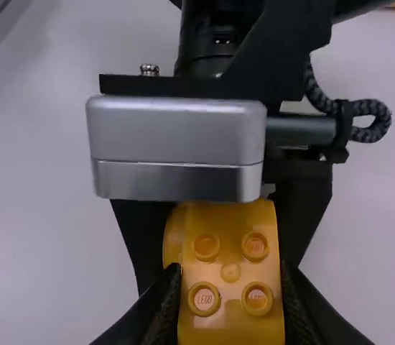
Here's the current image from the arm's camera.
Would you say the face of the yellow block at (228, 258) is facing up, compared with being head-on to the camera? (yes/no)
yes
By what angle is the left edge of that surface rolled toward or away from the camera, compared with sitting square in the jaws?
4° away
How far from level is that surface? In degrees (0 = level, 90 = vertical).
6°
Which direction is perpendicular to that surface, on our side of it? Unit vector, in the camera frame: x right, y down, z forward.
[-0.18, -0.52, -0.83]
